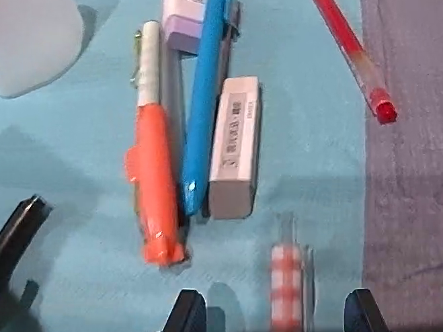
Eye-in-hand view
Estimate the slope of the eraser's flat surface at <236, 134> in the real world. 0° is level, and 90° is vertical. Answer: 2 degrees
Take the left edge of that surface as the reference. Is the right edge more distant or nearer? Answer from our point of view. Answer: Nearer
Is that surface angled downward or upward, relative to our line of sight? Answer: Up
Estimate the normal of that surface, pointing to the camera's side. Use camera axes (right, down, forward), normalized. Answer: [-0.20, -0.56, -0.81]
